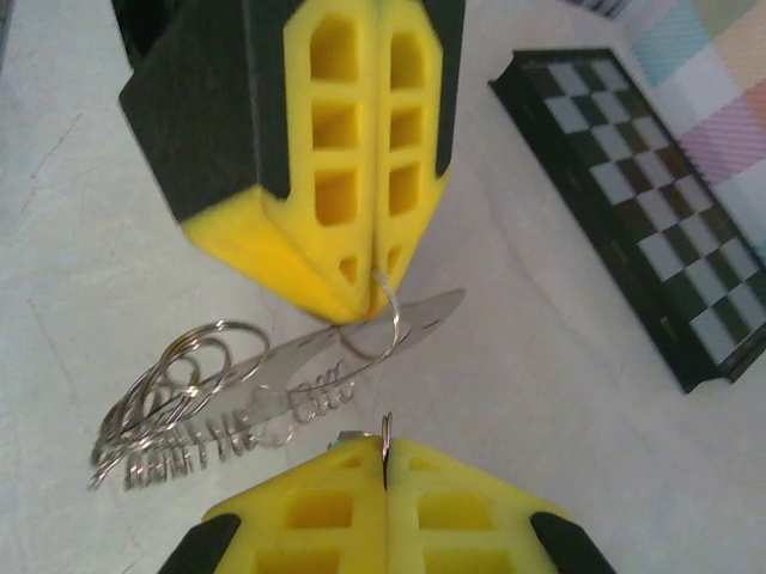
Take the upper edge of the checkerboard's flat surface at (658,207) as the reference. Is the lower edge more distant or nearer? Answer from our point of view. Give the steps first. Normal (right, down, forward): (0.41, -0.40, -0.82)
Result: nearer
